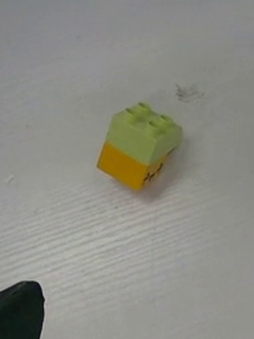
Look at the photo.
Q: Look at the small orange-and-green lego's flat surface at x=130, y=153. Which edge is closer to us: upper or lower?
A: upper
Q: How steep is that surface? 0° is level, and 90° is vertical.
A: 39°
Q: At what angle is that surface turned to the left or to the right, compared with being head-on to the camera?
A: 29° left
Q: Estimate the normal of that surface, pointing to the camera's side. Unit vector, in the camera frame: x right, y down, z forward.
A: [-0.48, 0.31, -0.82]
